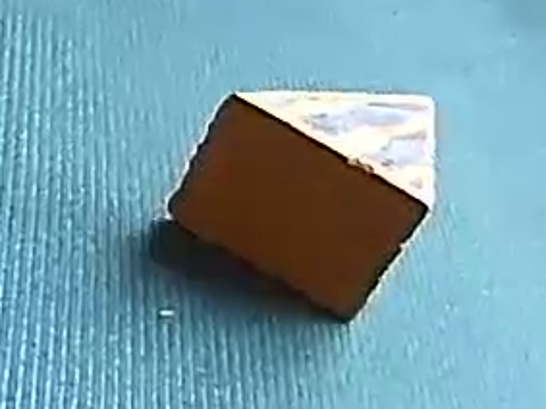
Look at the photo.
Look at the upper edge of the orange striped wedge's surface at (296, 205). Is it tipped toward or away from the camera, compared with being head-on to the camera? toward
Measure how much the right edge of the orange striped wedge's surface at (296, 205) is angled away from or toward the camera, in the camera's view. toward by 7 degrees
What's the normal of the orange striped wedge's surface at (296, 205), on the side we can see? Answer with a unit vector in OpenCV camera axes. (-0.11, 0.49, -0.86)
